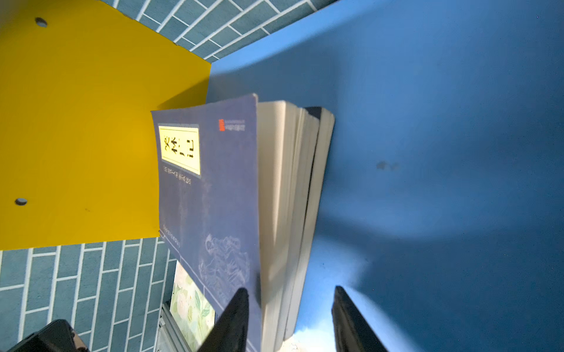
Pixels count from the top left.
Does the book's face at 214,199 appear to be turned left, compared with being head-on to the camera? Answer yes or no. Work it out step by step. Normal (right, down, forward): [-0.73, 0.07, -0.68]
Result: Yes
